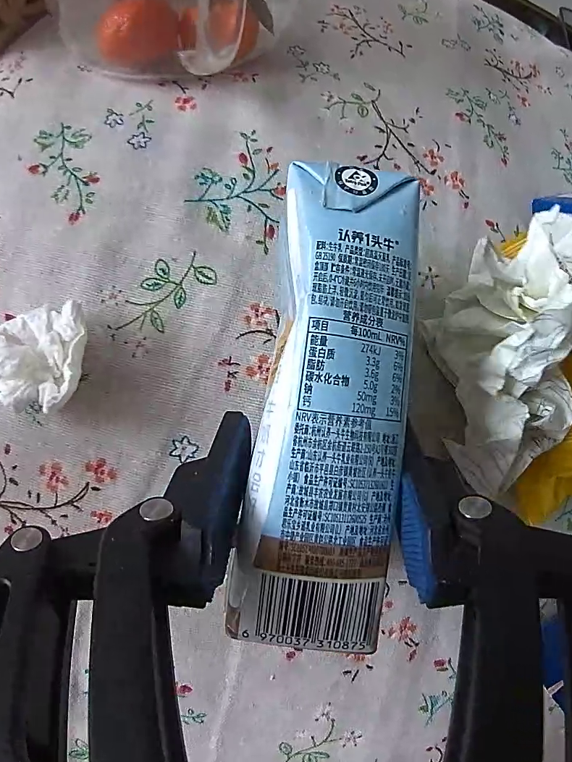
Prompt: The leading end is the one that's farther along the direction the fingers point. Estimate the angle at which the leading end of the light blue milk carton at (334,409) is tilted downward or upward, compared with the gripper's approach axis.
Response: 58° upward

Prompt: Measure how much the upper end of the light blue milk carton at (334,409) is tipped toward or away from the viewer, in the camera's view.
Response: 6° away from the viewer

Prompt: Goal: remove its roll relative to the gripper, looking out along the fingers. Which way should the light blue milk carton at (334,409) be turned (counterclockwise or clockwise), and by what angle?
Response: Turn it 8° counterclockwise

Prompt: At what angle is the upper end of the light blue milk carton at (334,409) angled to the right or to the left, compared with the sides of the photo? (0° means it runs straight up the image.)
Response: 7° to the right

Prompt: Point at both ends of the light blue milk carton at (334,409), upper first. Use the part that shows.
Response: (361,165) and (302,649)

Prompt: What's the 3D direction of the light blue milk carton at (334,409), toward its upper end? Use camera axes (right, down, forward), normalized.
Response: [0.14, -0.98, 0.12]

